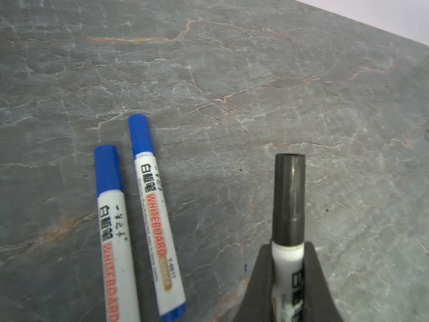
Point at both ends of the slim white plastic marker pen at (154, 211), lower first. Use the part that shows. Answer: (175, 320) and (136, 114)
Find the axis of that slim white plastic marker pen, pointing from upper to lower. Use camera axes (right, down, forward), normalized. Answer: (0.29, 0.87, -0.39)
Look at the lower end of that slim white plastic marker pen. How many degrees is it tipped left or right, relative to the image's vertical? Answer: right by 11 degrees
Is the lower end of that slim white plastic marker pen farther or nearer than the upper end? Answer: nearer
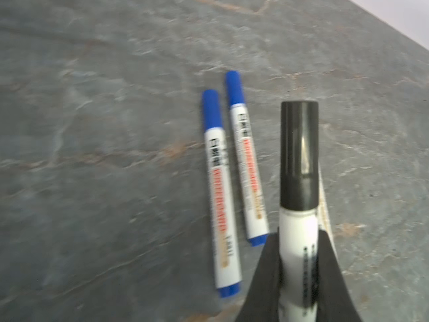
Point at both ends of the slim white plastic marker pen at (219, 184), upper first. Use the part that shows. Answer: (211, 89) and (230, 296)
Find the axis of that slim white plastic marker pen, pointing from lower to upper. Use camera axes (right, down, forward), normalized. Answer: (-0.11, -0.94, 0.32)
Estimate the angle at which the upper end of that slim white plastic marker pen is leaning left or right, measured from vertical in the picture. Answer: left by 5 degrees
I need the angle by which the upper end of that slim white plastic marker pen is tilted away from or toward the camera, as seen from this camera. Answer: away by 15 degrees
